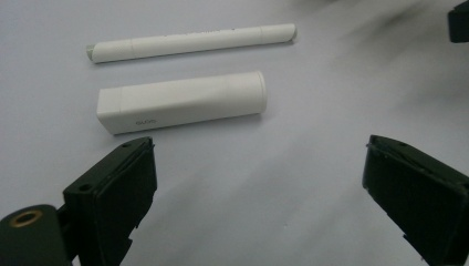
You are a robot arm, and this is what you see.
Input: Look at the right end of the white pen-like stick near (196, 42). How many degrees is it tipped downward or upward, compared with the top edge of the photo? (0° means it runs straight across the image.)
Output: up by 6°
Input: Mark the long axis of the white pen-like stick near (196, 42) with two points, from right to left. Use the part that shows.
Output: (295, 32) and (87, 54)
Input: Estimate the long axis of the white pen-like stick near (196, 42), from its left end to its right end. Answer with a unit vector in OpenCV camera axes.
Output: (0.98, -0.16, 0.15)
